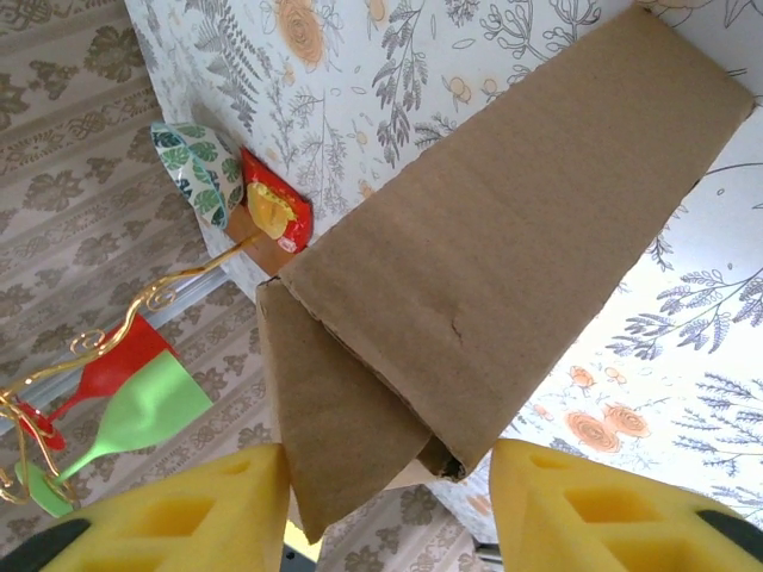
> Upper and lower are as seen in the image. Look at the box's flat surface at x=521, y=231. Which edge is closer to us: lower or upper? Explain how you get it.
Normal (right, down, forward): [0.24, -0.35, -0.90]
Result: the lower edge
